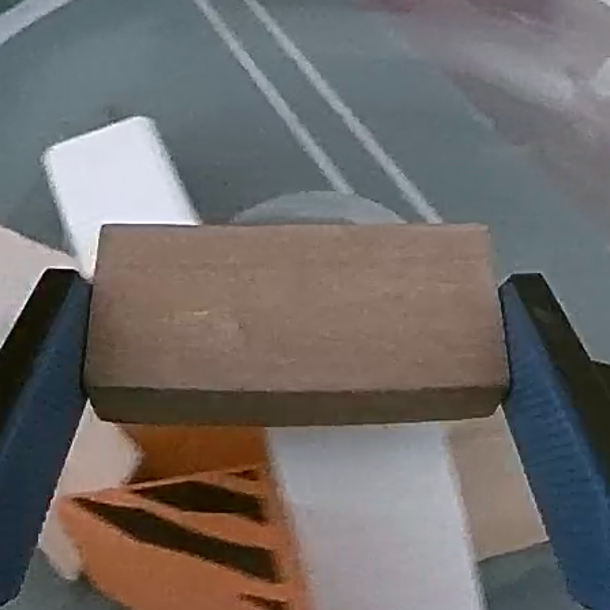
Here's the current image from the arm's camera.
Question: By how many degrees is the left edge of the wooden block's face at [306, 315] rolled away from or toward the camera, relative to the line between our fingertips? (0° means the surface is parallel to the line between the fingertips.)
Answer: 1 degree away

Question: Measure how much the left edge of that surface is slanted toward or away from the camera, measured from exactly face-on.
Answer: 0 degrees

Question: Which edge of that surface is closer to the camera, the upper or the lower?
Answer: lower

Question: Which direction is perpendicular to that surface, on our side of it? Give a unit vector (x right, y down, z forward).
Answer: x=0.00, y=-0.39, z=-0.92

